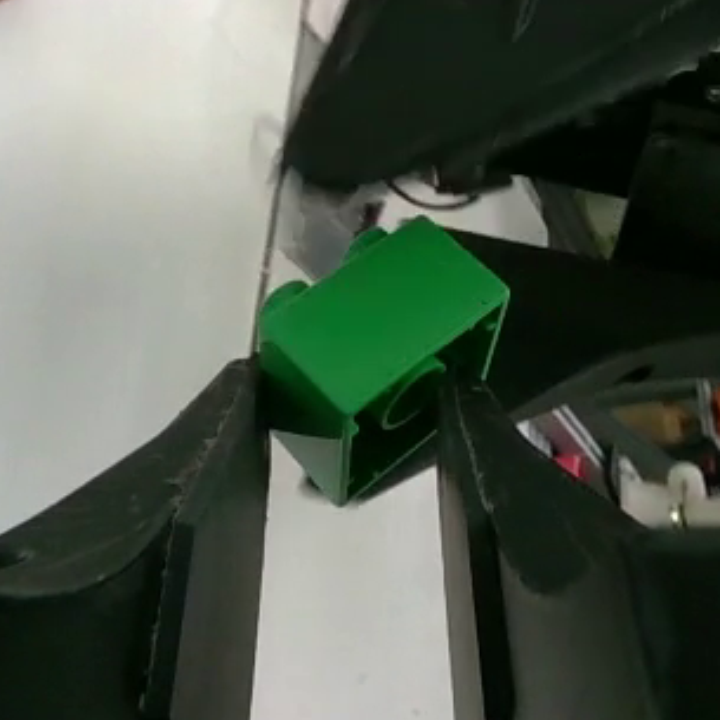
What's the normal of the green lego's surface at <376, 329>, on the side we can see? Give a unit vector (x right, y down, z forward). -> x=0.01, y=-0.44, z=-0.90
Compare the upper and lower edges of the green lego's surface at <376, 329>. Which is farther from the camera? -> the upper edge
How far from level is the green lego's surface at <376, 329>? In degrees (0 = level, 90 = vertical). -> 61°
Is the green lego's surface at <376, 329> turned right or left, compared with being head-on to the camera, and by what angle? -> right by 2°
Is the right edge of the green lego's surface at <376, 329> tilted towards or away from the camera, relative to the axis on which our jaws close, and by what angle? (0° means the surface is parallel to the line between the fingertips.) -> away from the camera by 3°
